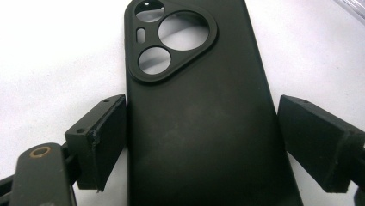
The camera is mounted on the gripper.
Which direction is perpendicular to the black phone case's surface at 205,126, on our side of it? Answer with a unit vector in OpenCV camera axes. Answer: x=-0.03, y=-0.29, z=-0.96
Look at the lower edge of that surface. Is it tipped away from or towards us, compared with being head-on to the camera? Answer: towards
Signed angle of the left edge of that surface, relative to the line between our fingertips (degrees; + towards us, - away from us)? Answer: -1
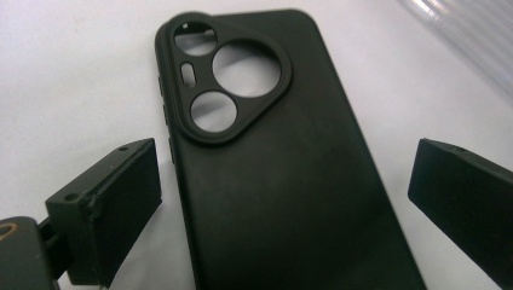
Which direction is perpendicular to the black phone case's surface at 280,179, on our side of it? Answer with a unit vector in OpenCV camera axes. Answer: x=0.13, y=-0.34, z=-0.93
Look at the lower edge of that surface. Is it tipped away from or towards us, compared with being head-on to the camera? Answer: towards
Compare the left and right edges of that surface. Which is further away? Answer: right
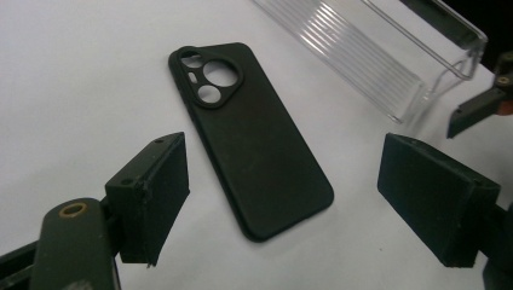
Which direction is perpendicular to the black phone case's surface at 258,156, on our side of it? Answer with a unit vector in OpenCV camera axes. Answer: x=0.30, y=-0.43, z=-0.85
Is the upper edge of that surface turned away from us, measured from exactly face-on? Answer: yes
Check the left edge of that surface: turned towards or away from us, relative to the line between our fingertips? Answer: towards
